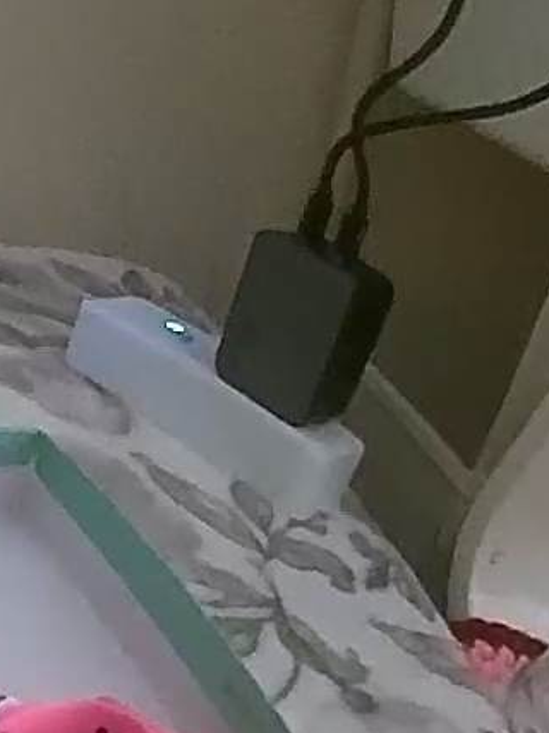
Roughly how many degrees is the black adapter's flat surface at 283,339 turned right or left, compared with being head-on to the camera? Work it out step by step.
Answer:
Normal (right, down, forward): [-0.42, 0.12, -0.90]
Result: left by 25°
